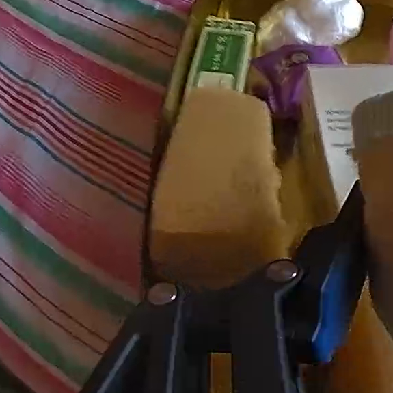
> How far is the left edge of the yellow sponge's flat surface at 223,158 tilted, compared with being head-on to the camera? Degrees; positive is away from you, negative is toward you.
0
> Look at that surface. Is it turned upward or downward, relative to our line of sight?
up
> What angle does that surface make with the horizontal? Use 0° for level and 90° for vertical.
16°
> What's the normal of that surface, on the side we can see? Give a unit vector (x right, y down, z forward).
(-0.06, -0.62, -0.78)
